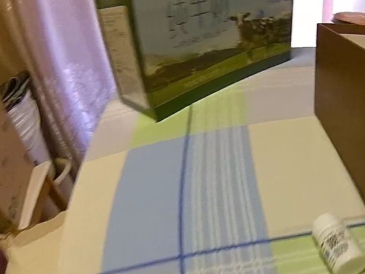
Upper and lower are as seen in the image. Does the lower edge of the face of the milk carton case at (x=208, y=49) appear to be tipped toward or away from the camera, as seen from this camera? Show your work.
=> Normal (right, down, forward): x=0.59, y=0.33, z=-0.74
Result: Away
